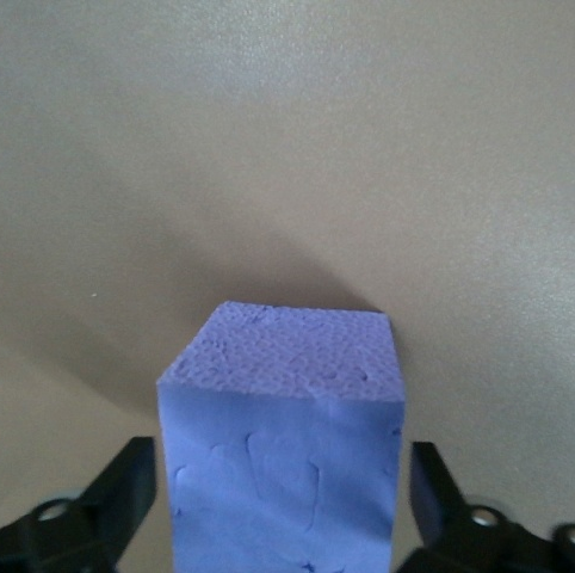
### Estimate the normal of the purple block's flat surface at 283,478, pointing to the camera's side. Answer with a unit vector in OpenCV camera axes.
x=-0.07, y=0.26, z=-0.96

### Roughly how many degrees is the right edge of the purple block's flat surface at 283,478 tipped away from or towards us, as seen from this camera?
towards us by 5°

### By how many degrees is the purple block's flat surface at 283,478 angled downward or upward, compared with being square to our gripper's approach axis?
downward by 10°

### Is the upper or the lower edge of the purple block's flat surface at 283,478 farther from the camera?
the lower edge

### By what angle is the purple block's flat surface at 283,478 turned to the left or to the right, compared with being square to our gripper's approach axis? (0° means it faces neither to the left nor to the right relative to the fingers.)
to the left by 1°

